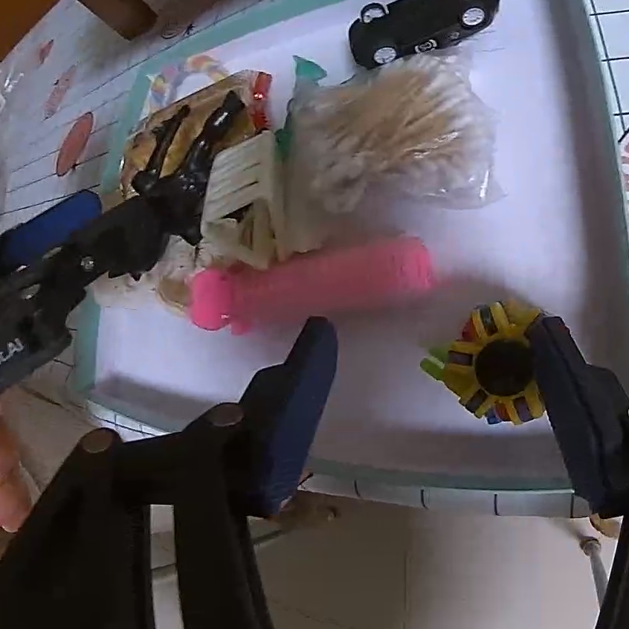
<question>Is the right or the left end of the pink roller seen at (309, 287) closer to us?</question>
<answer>Right</answer>
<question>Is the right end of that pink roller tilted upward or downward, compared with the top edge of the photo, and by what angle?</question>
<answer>12 degrees up</answer>
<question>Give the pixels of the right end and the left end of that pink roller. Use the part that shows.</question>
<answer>(430, 260) and (189, 311)</answer>
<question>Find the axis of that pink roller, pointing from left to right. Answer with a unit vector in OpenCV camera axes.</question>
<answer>x=0.87, y=-0.17, z=-0.46</answer>
